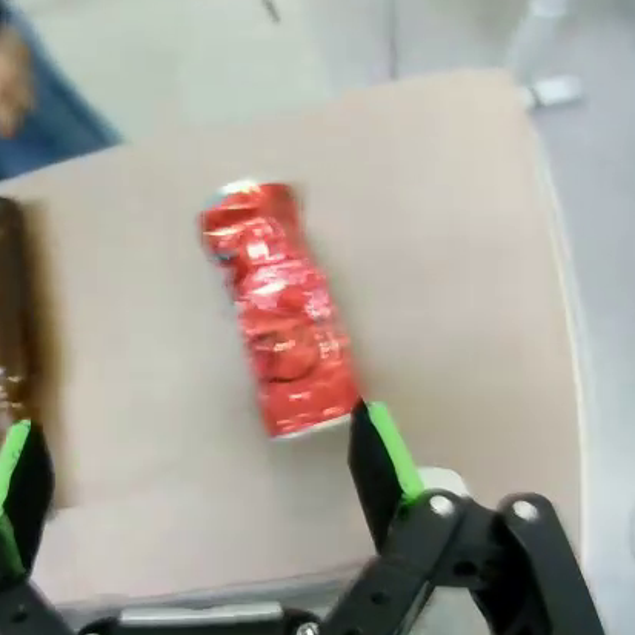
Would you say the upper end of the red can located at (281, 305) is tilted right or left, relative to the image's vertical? Left.
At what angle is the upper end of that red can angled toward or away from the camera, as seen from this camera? 7° away.
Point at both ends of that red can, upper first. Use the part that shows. (232, 183) and (327, 427)
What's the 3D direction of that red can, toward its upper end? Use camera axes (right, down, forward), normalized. [-0.37, -0.93, 0.07]
